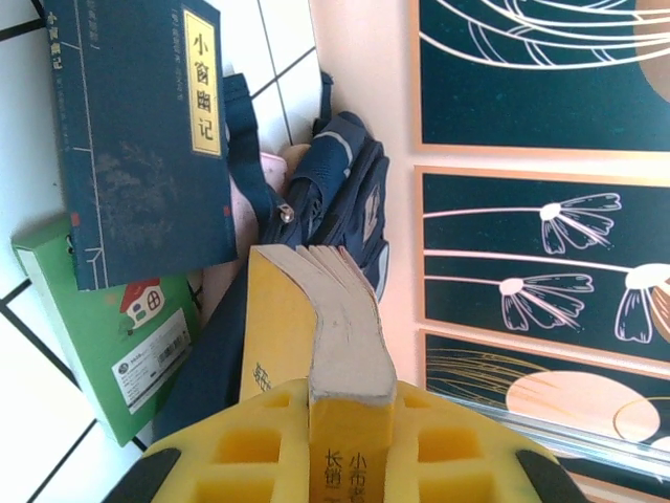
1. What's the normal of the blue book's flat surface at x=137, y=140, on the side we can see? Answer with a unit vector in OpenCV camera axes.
[0.92, -0.03, -0.39]
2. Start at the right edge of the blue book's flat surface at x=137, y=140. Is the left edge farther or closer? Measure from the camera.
closer
